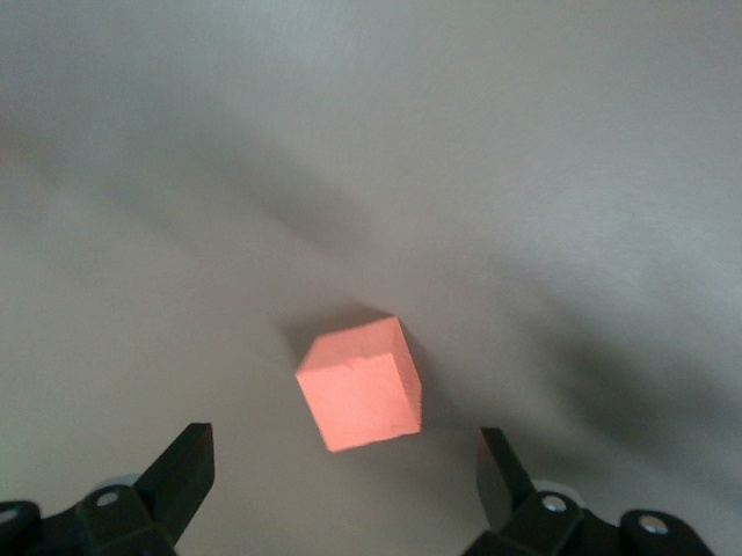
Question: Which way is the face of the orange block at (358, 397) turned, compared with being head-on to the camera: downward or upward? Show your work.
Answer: Normal (right, down, forward): [-0.12, 0.23, -0.97]
Result: Downward

